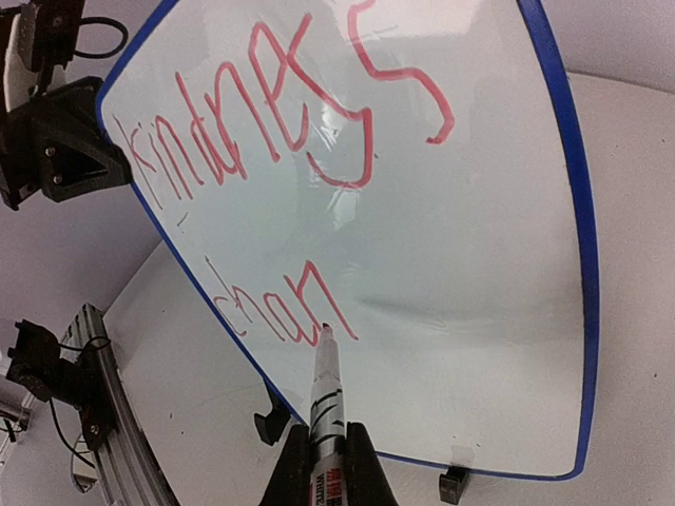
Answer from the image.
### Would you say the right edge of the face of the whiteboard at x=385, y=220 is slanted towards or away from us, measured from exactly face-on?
Towards

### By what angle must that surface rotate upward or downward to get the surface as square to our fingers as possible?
Turn it up by 13°

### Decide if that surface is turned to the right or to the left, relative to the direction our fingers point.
Left

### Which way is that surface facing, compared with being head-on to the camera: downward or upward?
Down

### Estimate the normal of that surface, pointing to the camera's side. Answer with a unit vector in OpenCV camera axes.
[-0.45, 0.56, -0.69]

